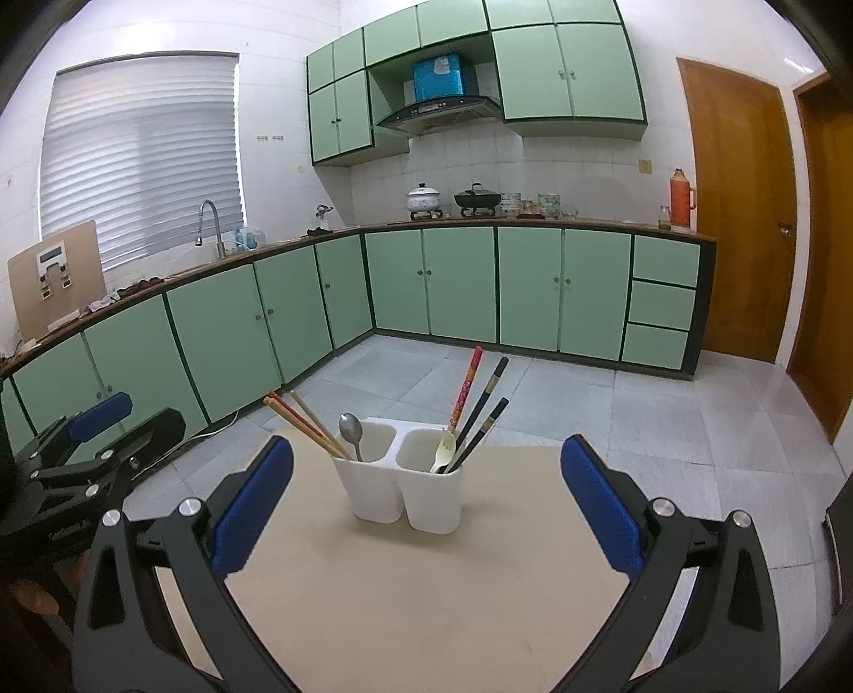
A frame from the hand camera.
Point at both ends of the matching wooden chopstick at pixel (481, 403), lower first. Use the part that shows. (454, 449) and (506, 357)
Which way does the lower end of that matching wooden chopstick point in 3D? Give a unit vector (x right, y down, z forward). [-0.42, 0.87, 0.25]
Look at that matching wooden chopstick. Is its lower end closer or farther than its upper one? farther
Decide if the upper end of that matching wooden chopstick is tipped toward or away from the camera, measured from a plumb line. away
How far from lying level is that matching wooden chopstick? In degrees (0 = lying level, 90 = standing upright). 59°
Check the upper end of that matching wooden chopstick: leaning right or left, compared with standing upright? right
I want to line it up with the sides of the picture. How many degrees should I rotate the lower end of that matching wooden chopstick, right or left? turn it 30° right
